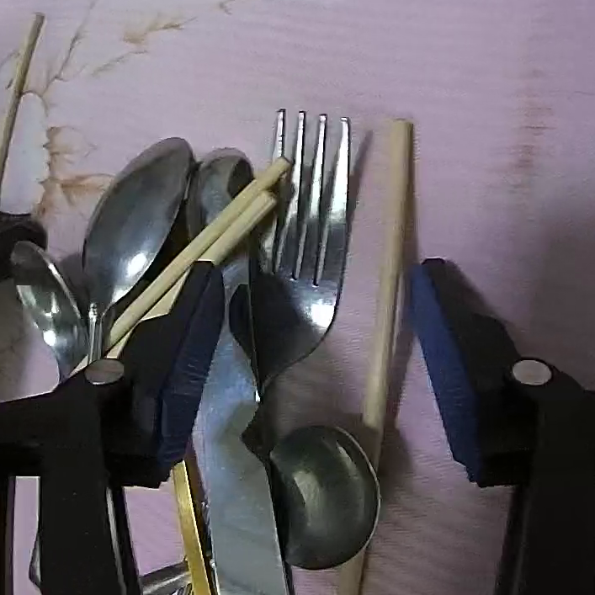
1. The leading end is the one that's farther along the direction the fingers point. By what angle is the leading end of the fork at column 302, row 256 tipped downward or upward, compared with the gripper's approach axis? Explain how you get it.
Ends: upper column 329, row 114; lower column 274, row 398
Axis, lower to upper (right, down, forward): [0.19, -0.98, -0.07]
Fingers: [0.03, -0.53, 0.85]
Result: up by 62°
